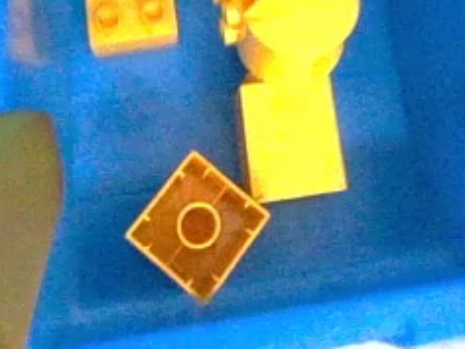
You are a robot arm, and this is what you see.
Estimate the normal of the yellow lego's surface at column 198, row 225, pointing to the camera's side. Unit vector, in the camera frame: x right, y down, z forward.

x=0.15, y=-0.17, z=-0.97

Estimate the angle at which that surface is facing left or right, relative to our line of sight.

6 degrees right.

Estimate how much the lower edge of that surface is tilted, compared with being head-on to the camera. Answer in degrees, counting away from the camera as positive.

-6

